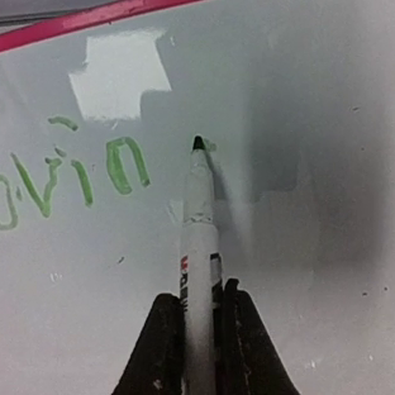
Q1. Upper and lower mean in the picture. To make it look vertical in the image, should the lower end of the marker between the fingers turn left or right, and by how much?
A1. turn it left by 1 degree

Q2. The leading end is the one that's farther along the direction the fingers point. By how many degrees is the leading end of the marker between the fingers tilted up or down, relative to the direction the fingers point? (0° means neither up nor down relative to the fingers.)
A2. down by 3 degrees

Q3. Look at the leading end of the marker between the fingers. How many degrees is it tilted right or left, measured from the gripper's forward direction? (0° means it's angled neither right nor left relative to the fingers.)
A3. 0 degrees

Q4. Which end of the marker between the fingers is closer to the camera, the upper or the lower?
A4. lower

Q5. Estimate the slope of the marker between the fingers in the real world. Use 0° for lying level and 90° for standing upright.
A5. 25 degrees

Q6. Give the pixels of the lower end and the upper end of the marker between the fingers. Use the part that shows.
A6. 202,394 and 198,136

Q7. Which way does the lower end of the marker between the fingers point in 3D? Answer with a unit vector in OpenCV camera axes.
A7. (0.01, 0.60, -0.80)

